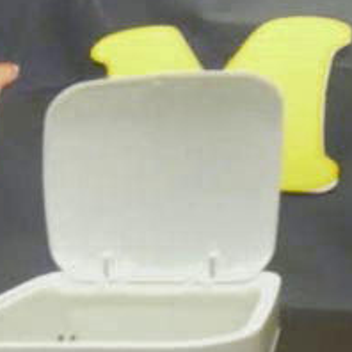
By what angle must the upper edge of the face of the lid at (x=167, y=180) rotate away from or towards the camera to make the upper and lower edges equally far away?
turn it away from the camera by 2°

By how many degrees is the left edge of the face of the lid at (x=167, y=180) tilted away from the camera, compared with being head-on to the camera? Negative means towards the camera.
14

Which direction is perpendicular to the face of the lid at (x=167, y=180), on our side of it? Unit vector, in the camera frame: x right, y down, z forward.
x=-0.24, y=0.03, z=-0.97

